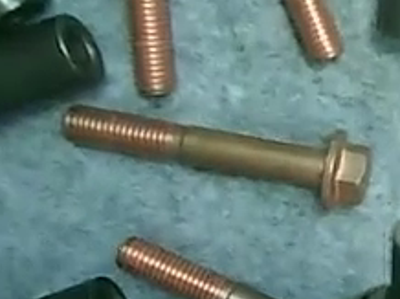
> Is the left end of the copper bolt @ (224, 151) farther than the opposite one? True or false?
true
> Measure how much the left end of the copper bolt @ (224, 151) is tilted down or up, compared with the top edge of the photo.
11 deg up
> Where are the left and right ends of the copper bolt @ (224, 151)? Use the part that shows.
(62, 121) and (368, 179)
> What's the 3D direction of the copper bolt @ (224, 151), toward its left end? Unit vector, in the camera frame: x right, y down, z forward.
x=-0.93, y=-0.18, z=0.33
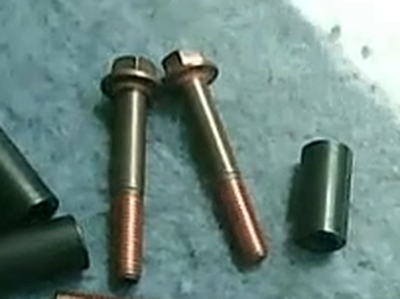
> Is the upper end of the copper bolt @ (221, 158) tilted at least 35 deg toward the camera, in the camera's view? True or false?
false
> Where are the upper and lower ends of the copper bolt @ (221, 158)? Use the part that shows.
(183, 48) and (256, 262)
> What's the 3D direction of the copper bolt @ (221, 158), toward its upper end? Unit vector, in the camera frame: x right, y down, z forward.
x=-0.30, y=-0.89, z=0.34
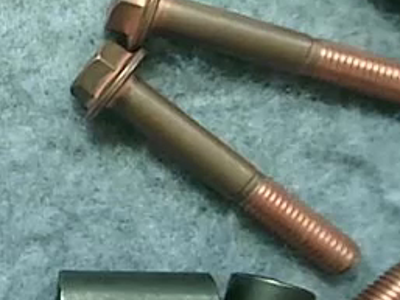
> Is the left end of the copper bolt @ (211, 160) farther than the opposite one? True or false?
false
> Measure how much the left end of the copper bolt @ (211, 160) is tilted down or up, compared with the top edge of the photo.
37 deg up
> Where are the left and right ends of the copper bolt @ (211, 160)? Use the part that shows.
(87, 65) and (350, 266)
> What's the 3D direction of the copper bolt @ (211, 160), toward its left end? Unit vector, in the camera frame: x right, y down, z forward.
x=-0.76, y=-0.63, z=-0.17
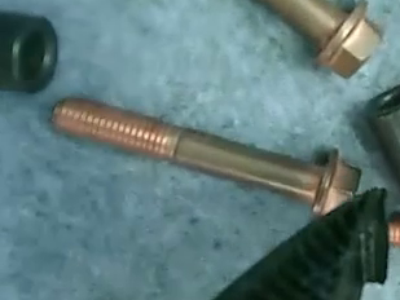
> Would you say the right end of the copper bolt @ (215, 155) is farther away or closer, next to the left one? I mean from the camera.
closer
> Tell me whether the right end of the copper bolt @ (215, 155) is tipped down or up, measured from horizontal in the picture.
down
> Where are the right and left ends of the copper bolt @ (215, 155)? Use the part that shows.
(354, 195) and (54, 108)
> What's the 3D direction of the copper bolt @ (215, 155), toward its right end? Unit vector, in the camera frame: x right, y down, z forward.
x=0.93, y=0.31, z=-0.21
